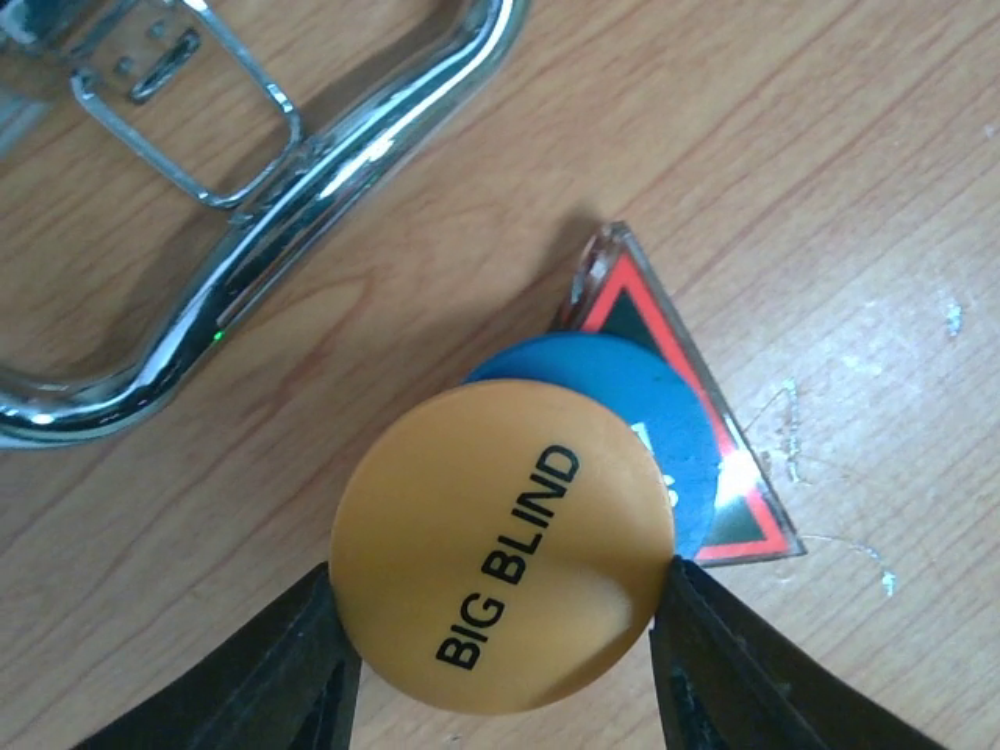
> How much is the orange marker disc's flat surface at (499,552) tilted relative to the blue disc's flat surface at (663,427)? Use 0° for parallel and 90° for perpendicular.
2°
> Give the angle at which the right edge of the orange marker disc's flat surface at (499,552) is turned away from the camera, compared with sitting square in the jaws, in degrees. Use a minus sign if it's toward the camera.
7
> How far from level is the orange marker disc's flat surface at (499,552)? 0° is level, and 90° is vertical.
3°
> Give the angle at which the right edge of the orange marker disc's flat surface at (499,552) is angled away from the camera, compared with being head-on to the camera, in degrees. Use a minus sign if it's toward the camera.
7
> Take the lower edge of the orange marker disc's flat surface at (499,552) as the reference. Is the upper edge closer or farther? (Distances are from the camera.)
closer
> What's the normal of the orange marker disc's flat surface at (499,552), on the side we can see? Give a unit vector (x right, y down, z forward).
(0.12, 0.13, -0.98)
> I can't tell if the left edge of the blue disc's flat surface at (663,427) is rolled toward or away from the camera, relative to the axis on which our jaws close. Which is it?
toward
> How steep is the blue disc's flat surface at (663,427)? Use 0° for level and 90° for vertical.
3°
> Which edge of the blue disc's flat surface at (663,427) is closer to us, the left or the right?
left
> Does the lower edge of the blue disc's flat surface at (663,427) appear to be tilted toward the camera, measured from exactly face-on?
no
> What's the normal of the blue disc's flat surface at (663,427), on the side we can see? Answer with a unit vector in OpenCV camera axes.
(0.14, 0.11, -0.98)
